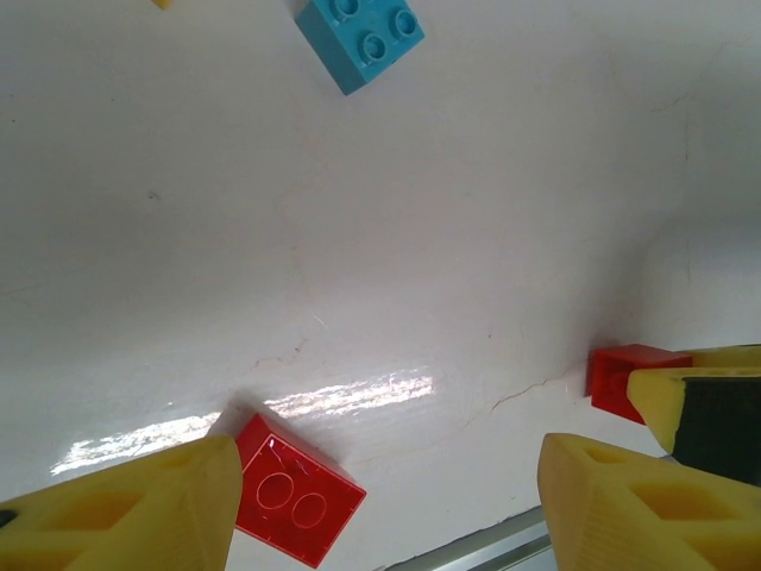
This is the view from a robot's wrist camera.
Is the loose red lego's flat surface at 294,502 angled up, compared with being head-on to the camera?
no
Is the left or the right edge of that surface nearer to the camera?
the left edge
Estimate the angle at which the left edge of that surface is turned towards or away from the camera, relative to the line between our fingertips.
30 deg towards the camera
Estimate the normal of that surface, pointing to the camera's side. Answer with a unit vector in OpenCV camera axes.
x=0.49, y=0.08, z=-0.87
